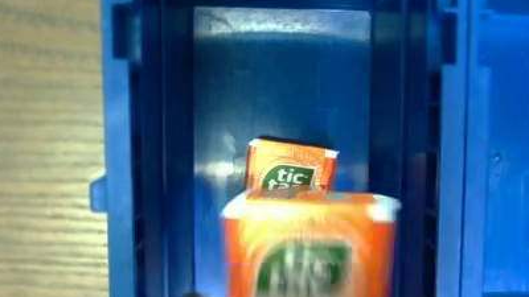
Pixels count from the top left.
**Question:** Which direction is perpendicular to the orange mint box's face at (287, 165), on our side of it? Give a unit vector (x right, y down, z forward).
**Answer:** (-0.06, -0.21, -0.98)

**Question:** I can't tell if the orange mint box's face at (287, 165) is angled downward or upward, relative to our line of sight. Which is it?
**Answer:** up

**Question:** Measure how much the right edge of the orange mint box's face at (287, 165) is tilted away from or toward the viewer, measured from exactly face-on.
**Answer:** toward by 1°

